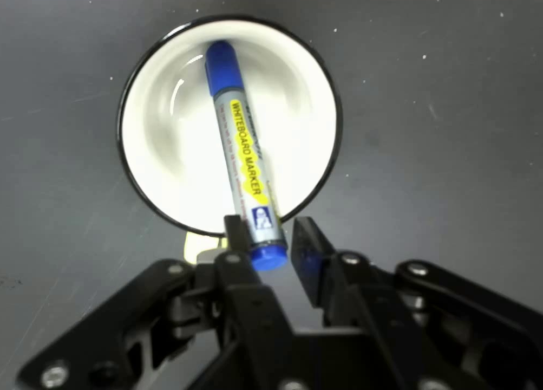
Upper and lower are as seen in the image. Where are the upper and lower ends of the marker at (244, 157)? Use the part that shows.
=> (214, 42) and (273, 268)
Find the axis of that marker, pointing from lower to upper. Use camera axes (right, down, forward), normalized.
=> x=-0.24, y=-0.87, z=0.42
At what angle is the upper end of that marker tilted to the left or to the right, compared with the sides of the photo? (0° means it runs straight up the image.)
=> left by 15 degrees
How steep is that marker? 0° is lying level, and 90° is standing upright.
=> 46 degrees
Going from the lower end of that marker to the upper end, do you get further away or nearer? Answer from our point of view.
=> further away
